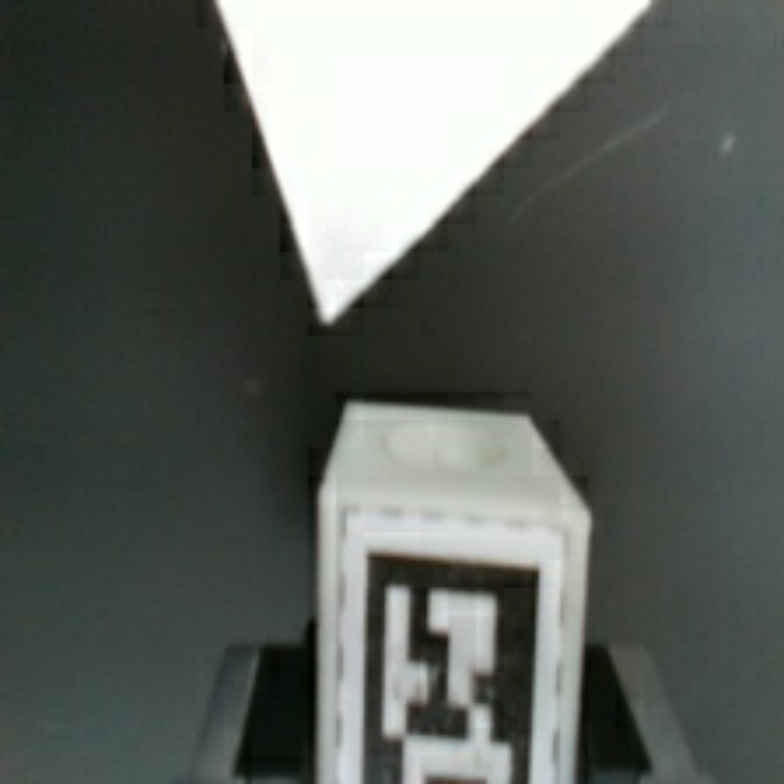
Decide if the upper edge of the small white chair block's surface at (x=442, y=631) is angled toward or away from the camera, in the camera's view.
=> Toward the camera
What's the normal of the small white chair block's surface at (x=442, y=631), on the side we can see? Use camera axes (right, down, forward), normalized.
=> [-0.03, 0.17, -0.98]
